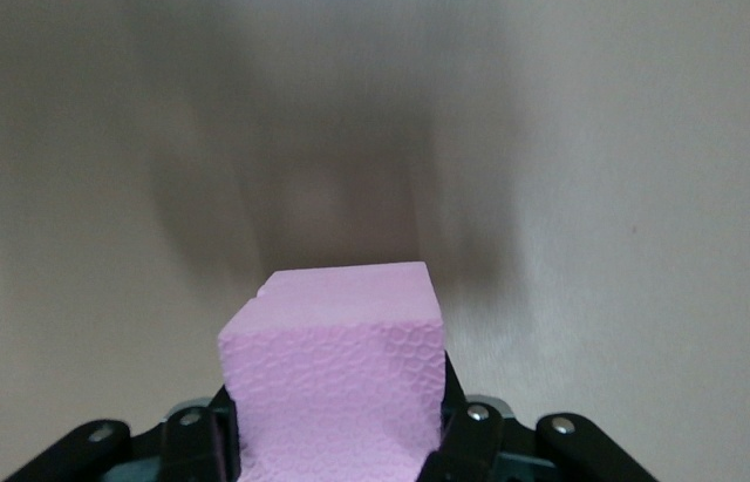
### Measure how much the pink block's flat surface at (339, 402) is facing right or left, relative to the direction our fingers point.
Left by 2°.

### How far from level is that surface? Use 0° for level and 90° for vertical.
6°.

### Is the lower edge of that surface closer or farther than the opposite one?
Farther.

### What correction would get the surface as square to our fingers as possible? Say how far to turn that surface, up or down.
Turn it up by 2°.

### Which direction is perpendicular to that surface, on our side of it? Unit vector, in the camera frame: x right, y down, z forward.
(-0.03, 0.24, -0.97)

